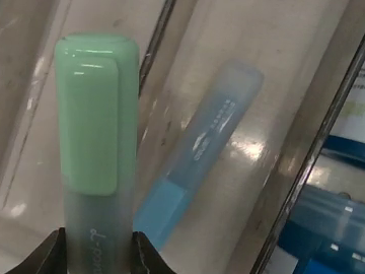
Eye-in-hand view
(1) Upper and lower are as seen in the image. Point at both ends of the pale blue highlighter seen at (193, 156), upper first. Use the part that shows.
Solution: (246, 63) and (144, 241)
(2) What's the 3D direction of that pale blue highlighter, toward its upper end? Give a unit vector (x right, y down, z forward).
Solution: x=0.48, y=-0.84, z=0.24
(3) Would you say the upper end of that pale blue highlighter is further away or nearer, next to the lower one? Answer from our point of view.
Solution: further away
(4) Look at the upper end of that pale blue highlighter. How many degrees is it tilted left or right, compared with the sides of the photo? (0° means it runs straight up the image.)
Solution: right by 30°
